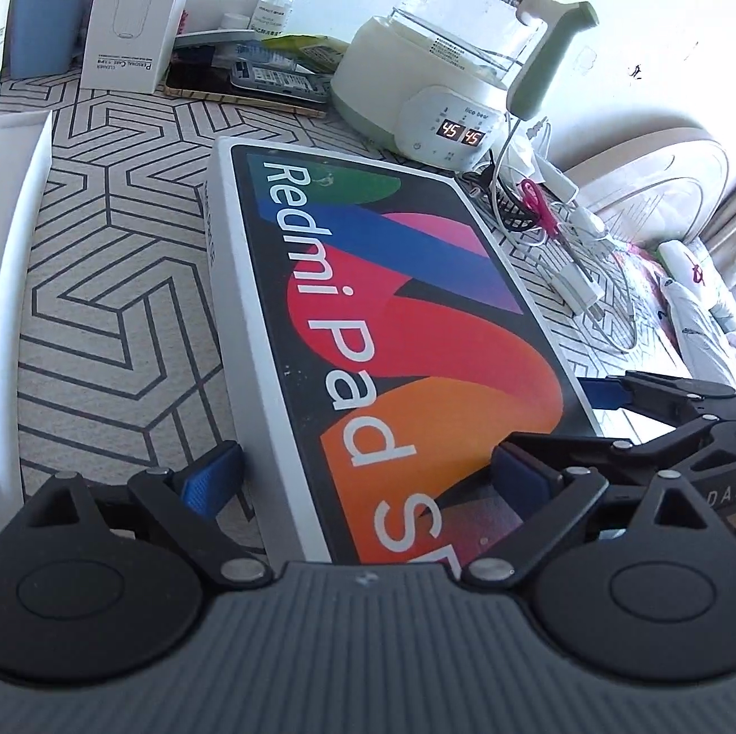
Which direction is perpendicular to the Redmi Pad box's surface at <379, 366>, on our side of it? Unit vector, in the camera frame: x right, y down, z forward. x=0.40, y=-0.52, z=-0.75
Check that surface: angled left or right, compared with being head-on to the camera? Right
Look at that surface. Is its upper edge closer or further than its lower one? Further
